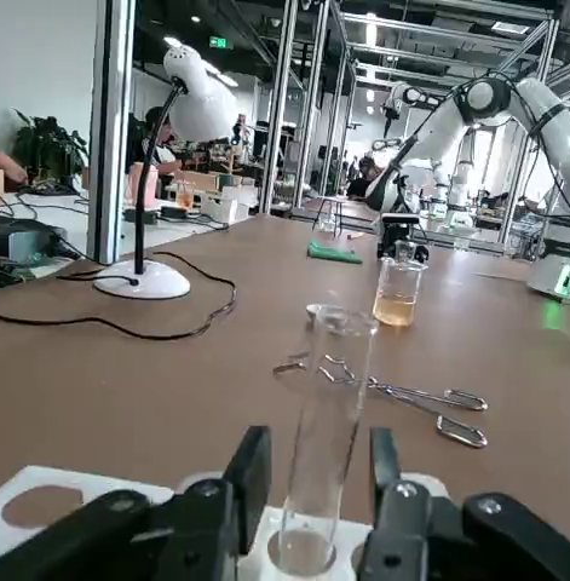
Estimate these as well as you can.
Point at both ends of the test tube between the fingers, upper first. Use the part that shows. (x=348, y=309) and (x=300, y=576)
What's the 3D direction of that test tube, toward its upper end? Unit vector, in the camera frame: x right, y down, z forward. (0.13, -0.95, -0.29)
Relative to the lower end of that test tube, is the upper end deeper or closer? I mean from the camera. Closer
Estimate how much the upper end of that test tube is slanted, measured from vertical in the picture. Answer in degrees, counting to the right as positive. 10
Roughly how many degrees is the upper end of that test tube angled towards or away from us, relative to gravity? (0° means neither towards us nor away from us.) Towards by 2°
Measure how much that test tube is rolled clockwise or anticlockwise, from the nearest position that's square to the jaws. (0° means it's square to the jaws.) Clockwise by 10°
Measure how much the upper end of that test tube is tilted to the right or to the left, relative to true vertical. 0°
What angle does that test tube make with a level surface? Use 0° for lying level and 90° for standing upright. 88°
